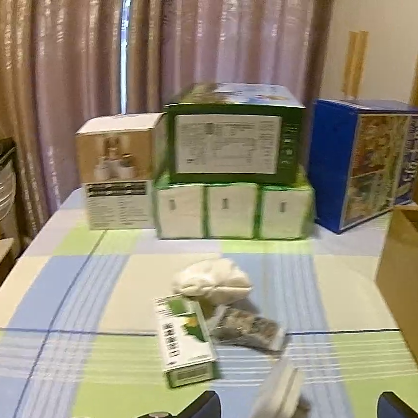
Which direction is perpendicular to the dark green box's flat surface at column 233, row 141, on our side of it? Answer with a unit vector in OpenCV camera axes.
(-0.06, 0.42, -0.90)
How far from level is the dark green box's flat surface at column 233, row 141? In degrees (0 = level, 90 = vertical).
90°
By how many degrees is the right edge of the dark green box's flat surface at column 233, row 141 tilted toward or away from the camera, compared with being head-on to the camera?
toward by 1°
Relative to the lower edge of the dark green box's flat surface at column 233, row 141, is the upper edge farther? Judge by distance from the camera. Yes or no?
no
